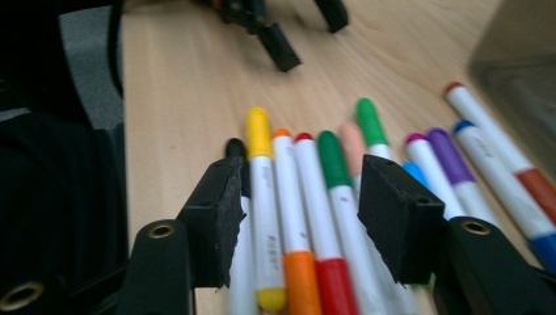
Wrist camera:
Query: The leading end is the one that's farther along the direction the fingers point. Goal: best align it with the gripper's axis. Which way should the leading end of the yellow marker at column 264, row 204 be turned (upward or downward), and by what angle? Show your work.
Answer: Ends: upper column 256, row 108; lower column 272, row 311
Axis, lower to upper (right, down, forward): [-0.10, -0.84, 0.54]
Fingers: [-0.01, -0.31, 0.95]
Result: Turn it downward by 39°.
